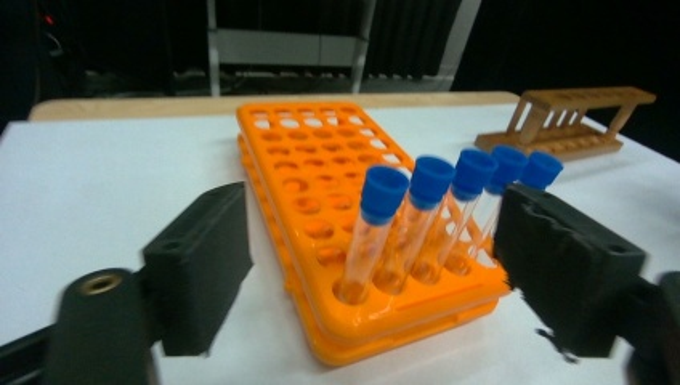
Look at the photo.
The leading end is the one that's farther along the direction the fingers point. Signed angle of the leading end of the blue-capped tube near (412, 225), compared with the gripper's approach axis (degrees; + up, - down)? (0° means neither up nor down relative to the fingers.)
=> -67
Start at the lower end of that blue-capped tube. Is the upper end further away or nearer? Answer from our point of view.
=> nearer
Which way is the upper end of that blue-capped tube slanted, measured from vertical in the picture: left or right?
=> right
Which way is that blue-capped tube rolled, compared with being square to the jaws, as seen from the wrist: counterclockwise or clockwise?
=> clockwise
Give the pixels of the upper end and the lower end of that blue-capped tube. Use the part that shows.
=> (438, 158) and (386, 292)
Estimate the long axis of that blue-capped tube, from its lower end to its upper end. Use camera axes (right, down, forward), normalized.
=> [0.14, -0.76, -0.64]
